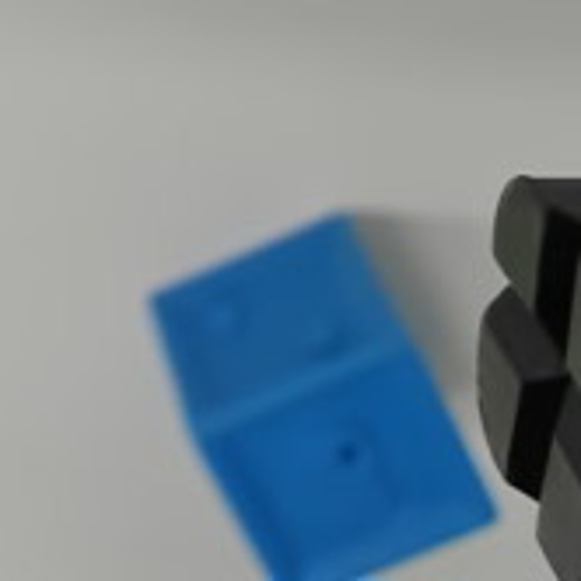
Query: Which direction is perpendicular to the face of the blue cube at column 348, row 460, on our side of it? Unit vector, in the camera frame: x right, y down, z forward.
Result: x=0.21, y=0.61, z=-0.77
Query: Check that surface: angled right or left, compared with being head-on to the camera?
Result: Right.
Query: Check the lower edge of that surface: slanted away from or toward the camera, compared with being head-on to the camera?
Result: Away.
